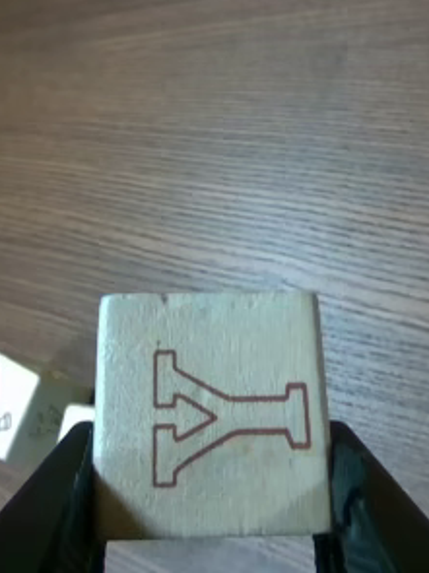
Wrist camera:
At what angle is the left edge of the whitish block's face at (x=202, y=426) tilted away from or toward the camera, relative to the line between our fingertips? 2° toward
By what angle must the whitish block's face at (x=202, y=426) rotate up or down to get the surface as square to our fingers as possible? Turn it 44° down
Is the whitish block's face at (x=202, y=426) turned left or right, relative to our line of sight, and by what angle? 1° right
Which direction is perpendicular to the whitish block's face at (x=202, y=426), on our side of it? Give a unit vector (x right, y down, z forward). (0.03, -0.24, -0.97)
